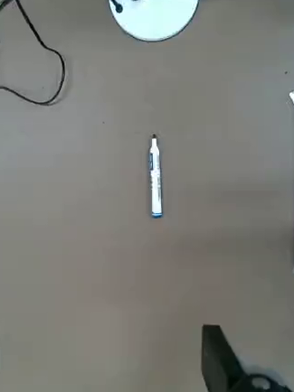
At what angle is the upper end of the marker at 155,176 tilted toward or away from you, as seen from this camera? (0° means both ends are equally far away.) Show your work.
Ends: upper 153,135; lower 157,217
Axis, lower to upper (right, down, forward): x=-0.05, y=-1.00, z=-0.06
Result: 0°

